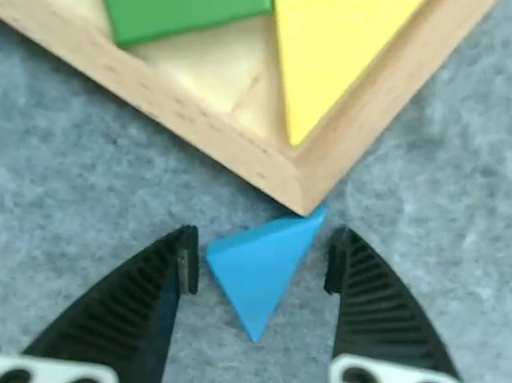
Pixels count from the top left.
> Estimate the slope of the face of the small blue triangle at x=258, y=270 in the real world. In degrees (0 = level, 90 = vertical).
2°.
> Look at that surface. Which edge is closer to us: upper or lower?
The upper edge.
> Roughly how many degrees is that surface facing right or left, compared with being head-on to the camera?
5° right.
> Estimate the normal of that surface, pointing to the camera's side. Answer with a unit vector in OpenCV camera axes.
x=0.07, y=0.42, z=-0.91
